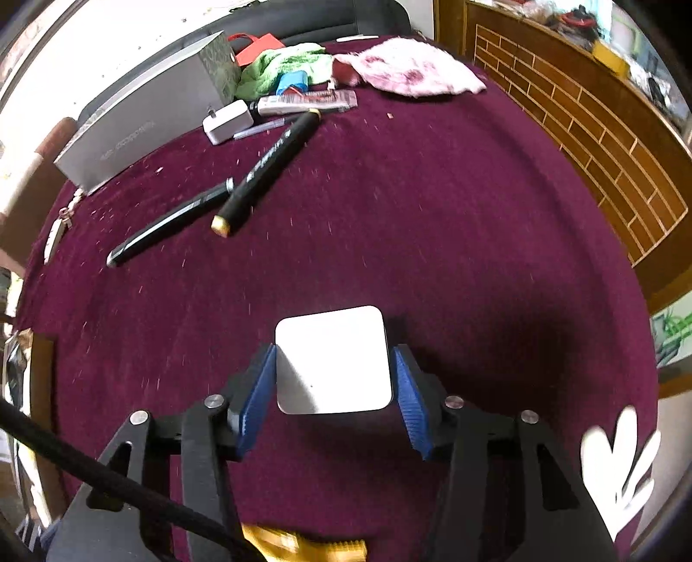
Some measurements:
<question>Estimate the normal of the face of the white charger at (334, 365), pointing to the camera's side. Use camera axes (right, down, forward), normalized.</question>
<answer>(-0.18, -0.34, -0.92)</answer>
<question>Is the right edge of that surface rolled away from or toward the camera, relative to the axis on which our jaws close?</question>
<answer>Toward</answer>
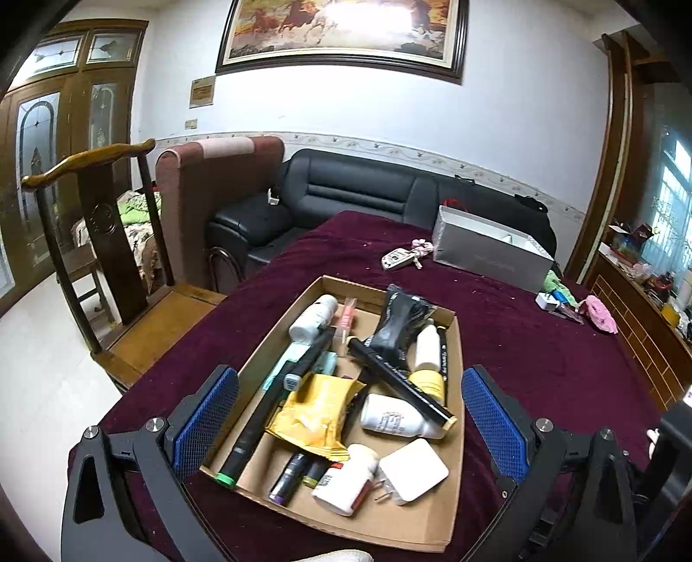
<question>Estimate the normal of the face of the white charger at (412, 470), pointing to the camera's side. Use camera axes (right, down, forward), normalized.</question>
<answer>(0.17, -0.83, -0.54)</answer>
